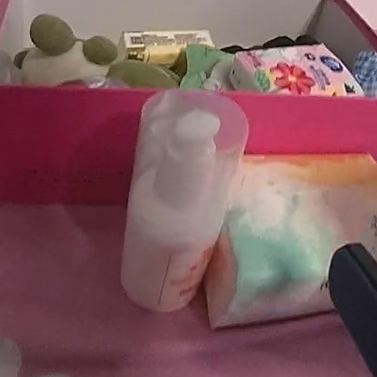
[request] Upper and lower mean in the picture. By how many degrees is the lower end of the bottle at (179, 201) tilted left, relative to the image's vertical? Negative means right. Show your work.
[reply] Ends: lower (154, 310); upper (202, 91)
Result: 12
